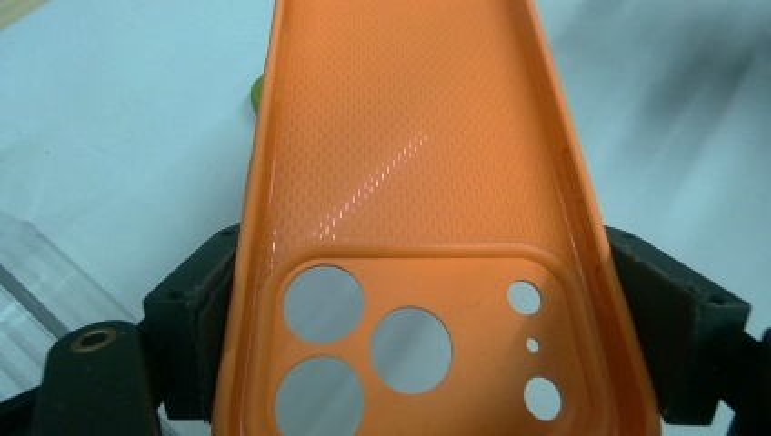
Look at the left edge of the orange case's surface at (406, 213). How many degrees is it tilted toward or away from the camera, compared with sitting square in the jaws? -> 4° toward the camera
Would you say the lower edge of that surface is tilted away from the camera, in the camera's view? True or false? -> false
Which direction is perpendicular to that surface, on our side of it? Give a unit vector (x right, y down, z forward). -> x=0.08, y=-0.45, z=-0.89
